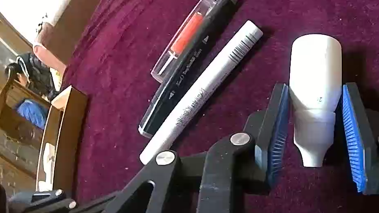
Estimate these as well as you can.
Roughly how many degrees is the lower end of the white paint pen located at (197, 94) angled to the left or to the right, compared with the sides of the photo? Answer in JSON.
{"direction": "left", "degrees": 40}
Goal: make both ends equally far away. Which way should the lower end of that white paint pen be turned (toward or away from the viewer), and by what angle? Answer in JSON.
{"turn": "toward", "degrees": 22}
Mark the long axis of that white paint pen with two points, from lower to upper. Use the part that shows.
(143, 164) and (256, 26)
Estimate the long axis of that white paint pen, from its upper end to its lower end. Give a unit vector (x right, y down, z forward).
x=-0.60, y=0.70, z=0.38
